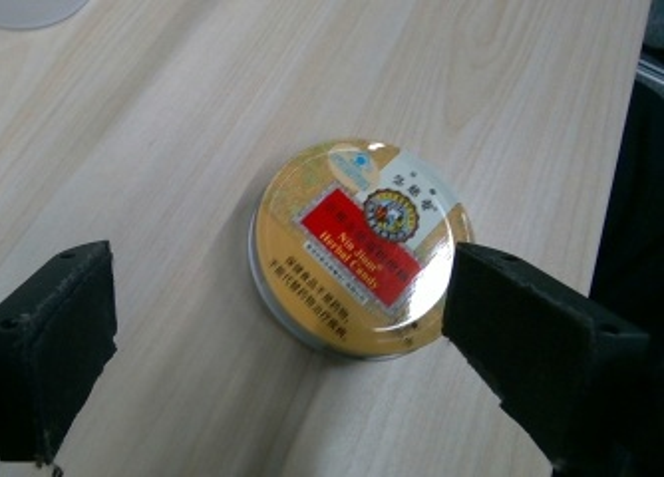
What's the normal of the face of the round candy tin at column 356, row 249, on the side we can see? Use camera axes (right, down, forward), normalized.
(0.29, -0.33, -0.90)
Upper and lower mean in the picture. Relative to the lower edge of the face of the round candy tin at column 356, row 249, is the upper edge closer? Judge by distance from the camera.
No.
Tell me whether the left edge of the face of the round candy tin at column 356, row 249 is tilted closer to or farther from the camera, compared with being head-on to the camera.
Closer.
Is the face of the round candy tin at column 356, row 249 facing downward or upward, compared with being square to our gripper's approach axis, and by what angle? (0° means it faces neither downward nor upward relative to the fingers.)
37 deg up.
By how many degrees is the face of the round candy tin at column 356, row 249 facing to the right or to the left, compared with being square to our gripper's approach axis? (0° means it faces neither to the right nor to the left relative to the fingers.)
7 deg right.
